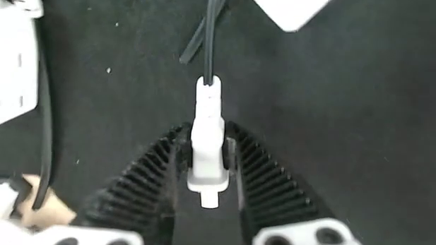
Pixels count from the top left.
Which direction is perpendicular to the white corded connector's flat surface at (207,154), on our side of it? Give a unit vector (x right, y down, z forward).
[-0.02, 0.13, -0.99]

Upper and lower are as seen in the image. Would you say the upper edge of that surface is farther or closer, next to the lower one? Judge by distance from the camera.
closer

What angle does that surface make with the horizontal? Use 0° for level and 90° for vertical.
25 degrees

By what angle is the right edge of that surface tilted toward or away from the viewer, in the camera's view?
3 degrees toward

